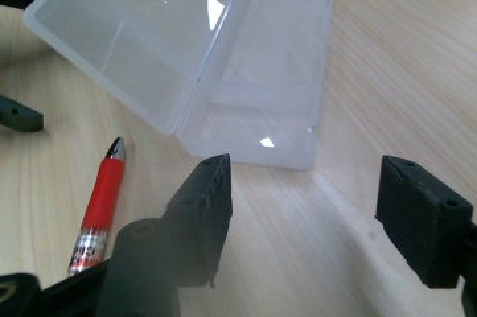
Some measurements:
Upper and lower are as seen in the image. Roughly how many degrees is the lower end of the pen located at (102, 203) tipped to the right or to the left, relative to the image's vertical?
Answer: 16 deg left
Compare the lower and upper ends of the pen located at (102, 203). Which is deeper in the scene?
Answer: upper
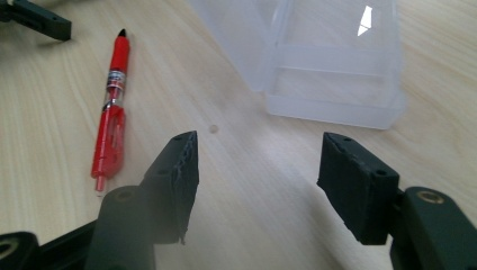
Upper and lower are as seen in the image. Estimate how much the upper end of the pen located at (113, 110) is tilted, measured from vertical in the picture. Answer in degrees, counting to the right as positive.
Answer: 6
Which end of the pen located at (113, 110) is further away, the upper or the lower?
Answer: upper
